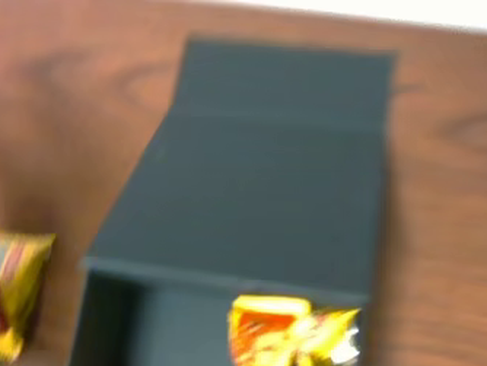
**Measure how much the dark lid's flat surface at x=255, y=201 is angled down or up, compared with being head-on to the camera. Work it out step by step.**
Normal (right, down, forward): x=-0.12, y=-0.73, z=-0.68
Result: 45° up

